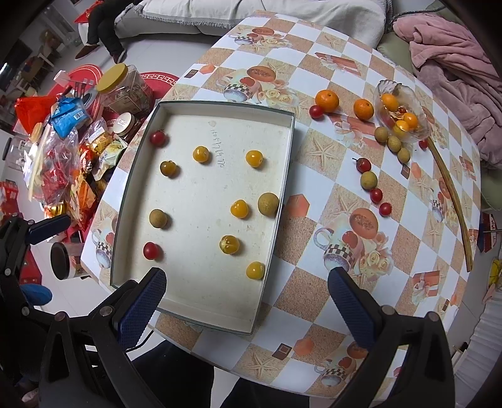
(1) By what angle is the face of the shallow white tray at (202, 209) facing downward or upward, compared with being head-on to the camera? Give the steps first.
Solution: Normal (right, down, forward): x=-0.03, y=-0.16, z=-0.99
Result: 8 deg up
